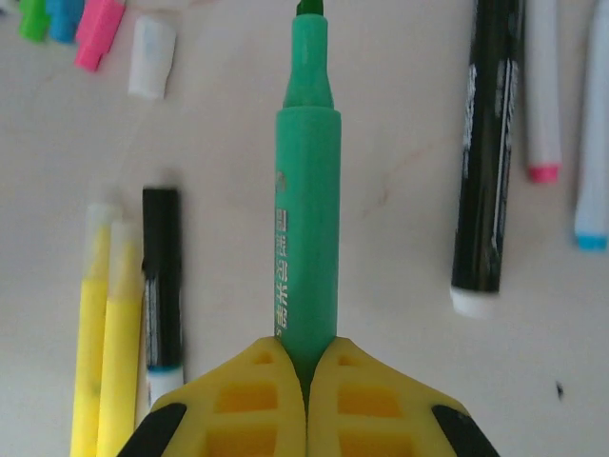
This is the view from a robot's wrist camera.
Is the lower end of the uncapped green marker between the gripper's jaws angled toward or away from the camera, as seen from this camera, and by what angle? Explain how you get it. Ends: lower (304, 407); upper (309, 0)
Axis, upper to lower (right, down, forward): [-0.01, 1.00, 0.05]
Result: 0 degrees
